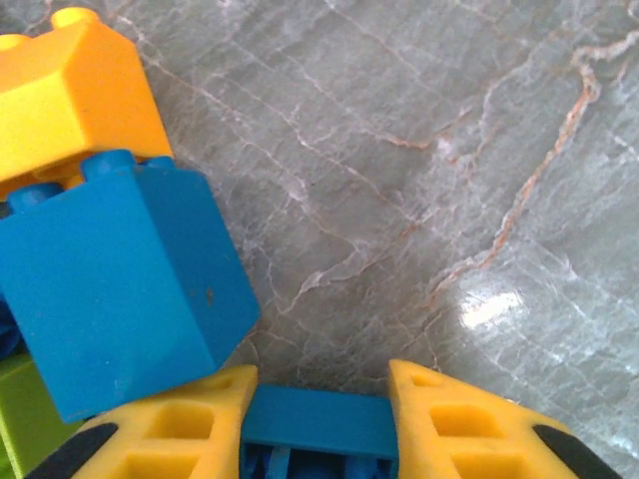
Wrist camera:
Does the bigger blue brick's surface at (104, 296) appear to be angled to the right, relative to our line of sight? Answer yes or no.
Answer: No.
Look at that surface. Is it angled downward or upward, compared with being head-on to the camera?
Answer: Downward.
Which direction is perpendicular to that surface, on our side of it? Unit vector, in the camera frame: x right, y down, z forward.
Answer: [-0.09, 0.12, -0.99]
